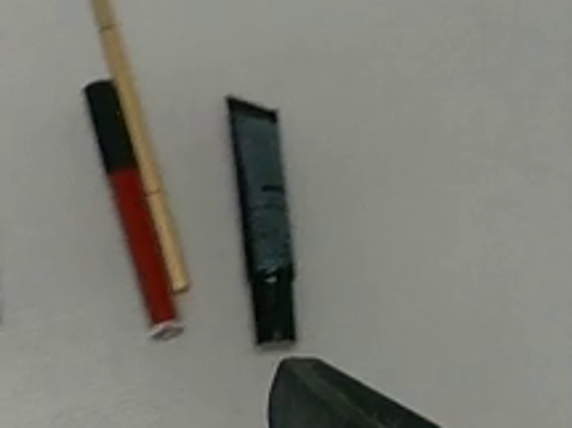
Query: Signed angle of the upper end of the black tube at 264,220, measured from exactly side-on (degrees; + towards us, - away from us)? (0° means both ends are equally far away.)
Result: -17
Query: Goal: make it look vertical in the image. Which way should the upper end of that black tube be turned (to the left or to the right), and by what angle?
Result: turn it 7 deg to the right
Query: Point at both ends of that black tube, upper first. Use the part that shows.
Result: 249,94 and 279,346
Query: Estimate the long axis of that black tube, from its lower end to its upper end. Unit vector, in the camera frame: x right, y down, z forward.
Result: x=-0.12, y=-0.95, z=0.29
